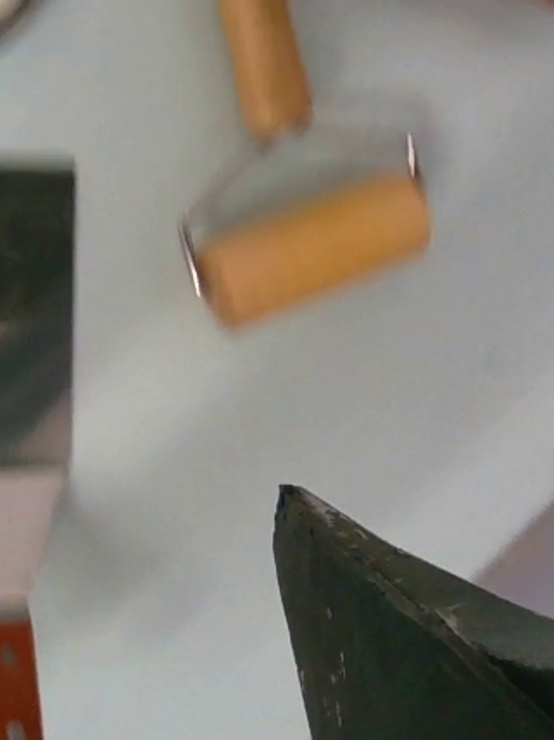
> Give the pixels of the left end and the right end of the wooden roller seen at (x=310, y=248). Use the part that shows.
(x=204, y=294) and (x=425, y=199)
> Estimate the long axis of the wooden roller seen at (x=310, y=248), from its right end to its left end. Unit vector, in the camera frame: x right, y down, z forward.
(-0.85, 0.39, -0.35)
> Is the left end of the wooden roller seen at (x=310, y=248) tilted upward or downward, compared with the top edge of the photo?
down
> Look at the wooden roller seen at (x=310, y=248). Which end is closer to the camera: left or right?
left
